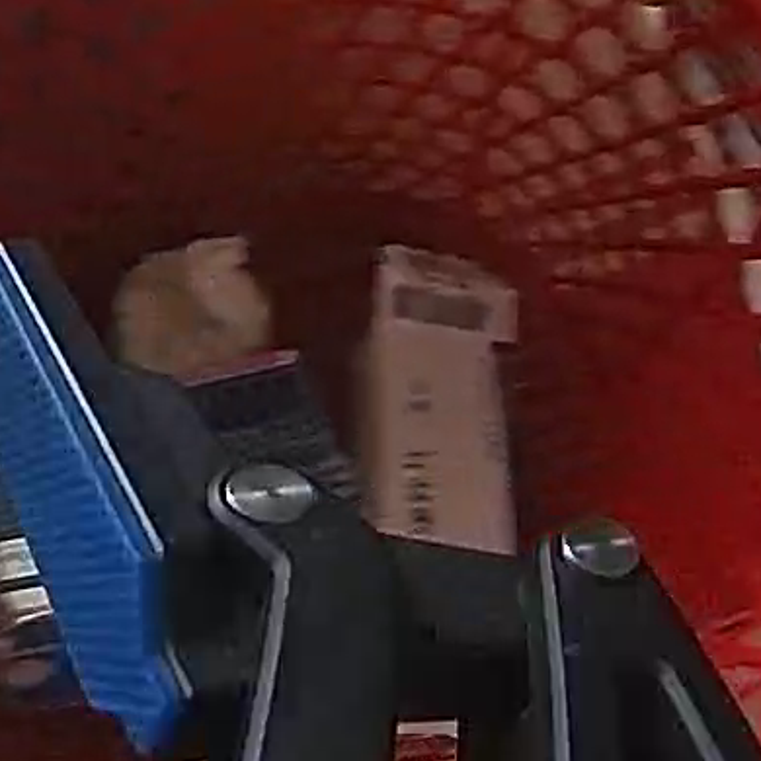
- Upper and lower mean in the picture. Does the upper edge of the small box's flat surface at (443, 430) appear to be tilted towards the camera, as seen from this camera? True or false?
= False.
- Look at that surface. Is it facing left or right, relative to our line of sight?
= Right.
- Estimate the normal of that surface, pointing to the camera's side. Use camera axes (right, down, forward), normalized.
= (0.45, -0.43, -0.78)
